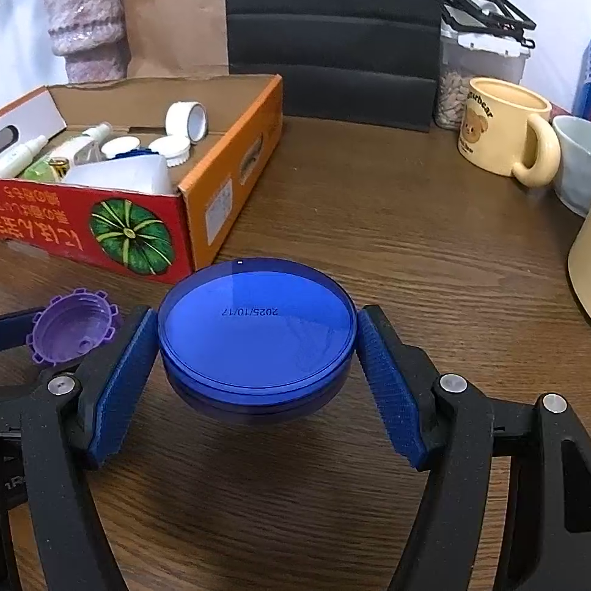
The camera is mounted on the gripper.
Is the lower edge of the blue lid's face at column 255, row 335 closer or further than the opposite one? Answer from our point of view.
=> Closer
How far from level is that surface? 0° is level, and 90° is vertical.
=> 7 degrees
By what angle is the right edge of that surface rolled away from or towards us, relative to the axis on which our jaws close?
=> 1 degree towards
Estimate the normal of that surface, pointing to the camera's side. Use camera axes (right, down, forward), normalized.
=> [0.04, -0.74, -0.67]
